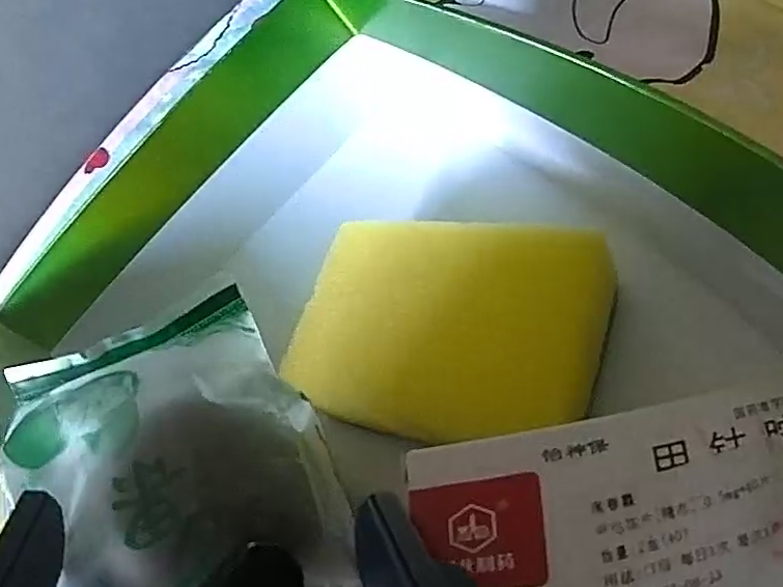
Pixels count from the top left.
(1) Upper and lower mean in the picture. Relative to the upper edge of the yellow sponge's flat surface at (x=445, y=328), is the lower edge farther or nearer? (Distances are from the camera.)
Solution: nearer
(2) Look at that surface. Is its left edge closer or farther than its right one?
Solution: farther
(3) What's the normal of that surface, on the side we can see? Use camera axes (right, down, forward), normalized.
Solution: (-0.43, -0.44, -0.79)
